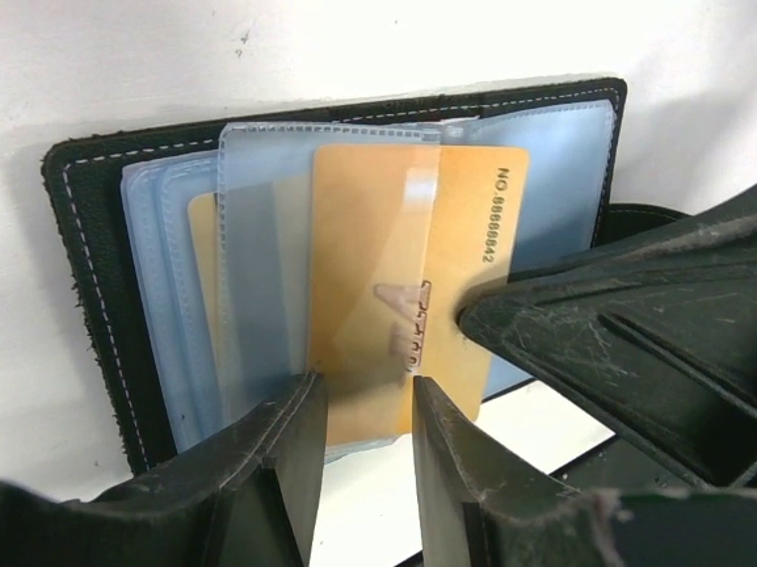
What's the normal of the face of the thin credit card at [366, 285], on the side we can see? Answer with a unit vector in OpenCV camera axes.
x=0.40, y=0.43, z=-0.81
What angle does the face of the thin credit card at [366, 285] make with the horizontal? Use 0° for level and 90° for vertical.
7°
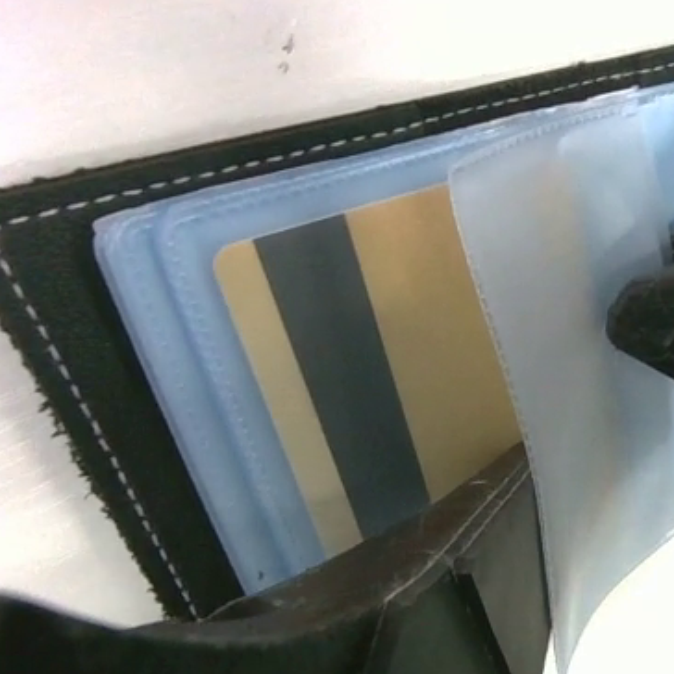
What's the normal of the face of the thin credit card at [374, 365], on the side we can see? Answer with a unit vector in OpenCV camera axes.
x=0.30, y=0.31, z=-0.90
